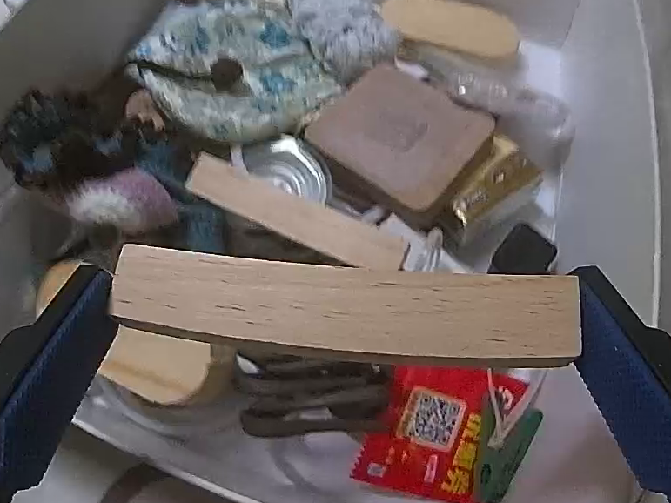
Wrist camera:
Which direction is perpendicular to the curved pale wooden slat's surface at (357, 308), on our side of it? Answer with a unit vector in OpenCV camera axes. (-0.06, -0.27, -0.96)
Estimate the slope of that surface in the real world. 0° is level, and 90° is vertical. 10 degrees
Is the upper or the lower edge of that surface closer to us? lower
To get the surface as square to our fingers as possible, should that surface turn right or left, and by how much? turn it 5 degrees right
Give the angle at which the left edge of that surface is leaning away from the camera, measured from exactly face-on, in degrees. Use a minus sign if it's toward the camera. 2
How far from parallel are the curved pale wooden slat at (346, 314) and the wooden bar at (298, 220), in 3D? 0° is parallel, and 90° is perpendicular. 19 degrees
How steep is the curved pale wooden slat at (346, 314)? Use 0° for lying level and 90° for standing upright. 5 degrees
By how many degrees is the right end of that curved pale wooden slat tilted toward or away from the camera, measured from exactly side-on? 4 degrees toward
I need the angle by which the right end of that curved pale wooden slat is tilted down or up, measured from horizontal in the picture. 5 degrees down
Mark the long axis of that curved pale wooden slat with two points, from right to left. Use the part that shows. (583, 322) and (112, 281)
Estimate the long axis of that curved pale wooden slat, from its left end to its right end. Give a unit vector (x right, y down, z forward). (0.99, 0.08, -0.09)
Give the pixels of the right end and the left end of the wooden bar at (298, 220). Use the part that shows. (406, 264) and (191, 172)
